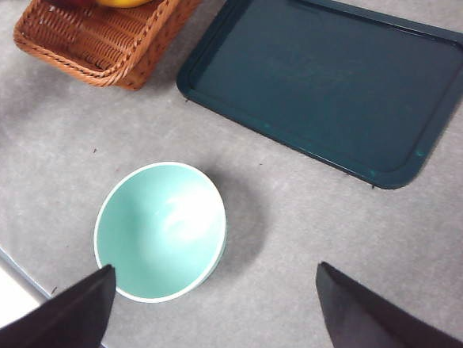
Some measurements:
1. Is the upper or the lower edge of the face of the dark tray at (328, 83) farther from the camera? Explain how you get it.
Normal (right, down, forward): x=-0.26, y=-0.36, z=-0.90
Result: upper
